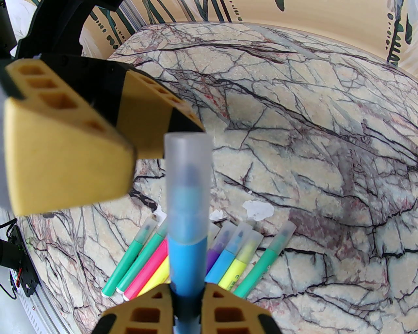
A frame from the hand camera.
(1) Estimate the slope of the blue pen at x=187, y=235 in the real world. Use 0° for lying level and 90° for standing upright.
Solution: 36°
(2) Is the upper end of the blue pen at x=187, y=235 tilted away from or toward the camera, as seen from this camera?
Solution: toward the camera
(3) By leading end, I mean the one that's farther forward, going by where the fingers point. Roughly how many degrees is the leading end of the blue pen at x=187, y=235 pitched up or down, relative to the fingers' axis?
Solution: up by 75°
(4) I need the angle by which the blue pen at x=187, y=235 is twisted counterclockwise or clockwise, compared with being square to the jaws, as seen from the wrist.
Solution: clockwise by 2°
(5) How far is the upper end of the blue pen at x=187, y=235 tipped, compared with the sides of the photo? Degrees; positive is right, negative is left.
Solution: 1
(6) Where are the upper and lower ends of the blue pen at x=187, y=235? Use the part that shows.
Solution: x=189, y=132 and x=185, y=333
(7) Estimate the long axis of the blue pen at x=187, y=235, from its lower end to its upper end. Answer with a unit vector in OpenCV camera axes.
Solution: (0.04, -0.98, -0.21)
